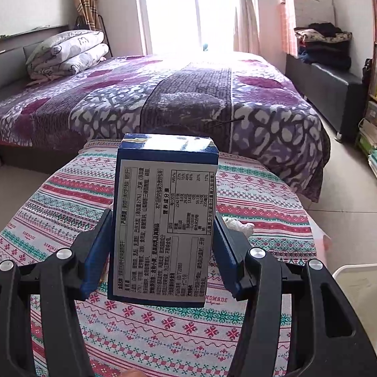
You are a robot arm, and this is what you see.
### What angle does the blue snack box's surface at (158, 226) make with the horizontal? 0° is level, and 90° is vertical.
42 deg

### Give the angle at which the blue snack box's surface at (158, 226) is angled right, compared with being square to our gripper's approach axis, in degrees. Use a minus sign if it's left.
-3

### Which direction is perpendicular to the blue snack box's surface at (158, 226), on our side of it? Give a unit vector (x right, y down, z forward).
(0.09, -0.09, -0.99)

